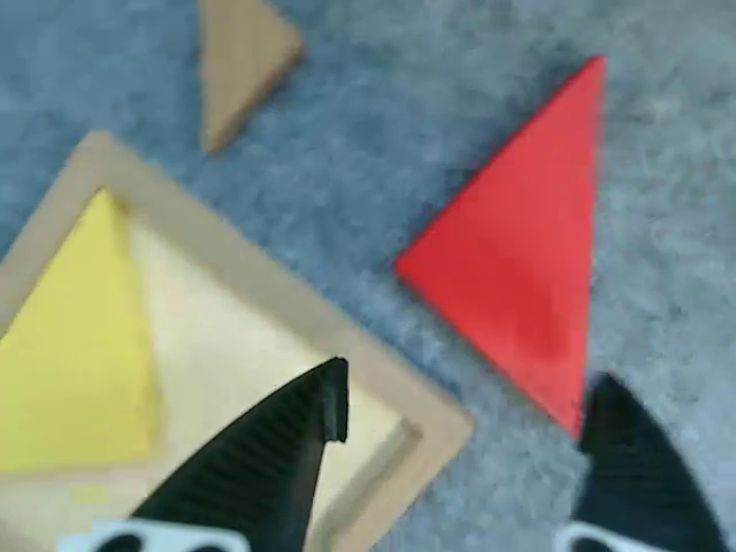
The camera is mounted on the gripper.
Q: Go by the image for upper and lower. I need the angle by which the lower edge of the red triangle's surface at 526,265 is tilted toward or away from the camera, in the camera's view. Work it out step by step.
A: Normal (right, down, forward): (0.00, 0.13, -0.99)
Result: away by 6 deg
